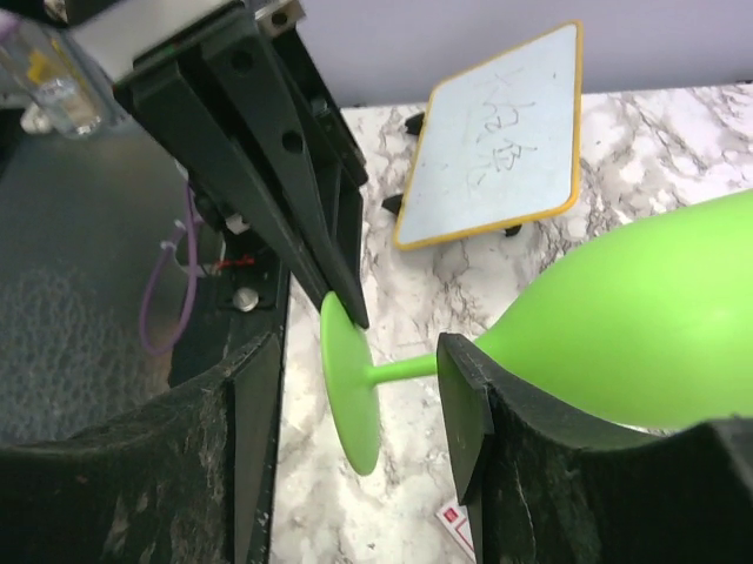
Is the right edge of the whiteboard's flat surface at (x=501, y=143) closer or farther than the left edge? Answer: closer
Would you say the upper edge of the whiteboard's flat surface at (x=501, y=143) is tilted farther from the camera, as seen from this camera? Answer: yes
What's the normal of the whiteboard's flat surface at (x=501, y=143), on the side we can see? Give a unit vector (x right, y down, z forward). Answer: x=-0.60, y=-0.51, z=-0.62
